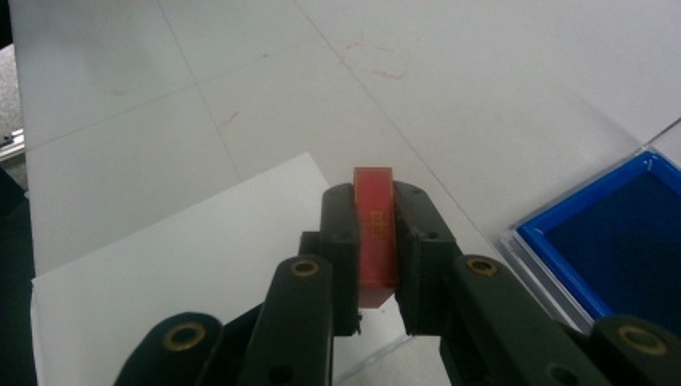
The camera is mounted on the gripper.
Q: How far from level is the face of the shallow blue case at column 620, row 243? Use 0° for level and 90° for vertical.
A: 1°.
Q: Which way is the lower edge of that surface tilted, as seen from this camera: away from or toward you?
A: Toward me.
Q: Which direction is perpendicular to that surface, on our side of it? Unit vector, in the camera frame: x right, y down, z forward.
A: [-0.03, -0.48, -0.88]
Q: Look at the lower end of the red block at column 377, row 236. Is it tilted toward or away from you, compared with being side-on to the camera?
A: Toward me.
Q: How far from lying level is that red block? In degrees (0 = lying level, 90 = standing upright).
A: 1°.
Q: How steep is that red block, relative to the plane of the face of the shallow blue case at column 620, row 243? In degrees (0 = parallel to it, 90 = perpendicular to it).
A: 1°.
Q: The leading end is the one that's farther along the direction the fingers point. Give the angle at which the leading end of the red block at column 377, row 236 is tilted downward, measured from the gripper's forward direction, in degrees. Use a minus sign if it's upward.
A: -44
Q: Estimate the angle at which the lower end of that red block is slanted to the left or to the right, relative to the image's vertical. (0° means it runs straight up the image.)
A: 3° to the right.
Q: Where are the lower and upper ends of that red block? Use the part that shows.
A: column 380, row 308 and column 373, row 167
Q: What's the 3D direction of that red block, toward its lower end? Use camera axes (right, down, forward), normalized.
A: [0.00, 0.88, -0.47]
